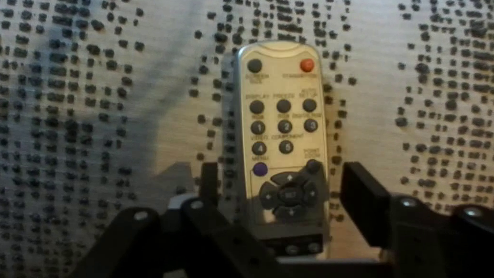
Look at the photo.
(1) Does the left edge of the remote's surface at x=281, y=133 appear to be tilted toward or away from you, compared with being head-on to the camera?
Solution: toward me
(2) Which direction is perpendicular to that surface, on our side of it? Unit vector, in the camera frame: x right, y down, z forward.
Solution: x=0.17, y=-0.02, z=-0.99
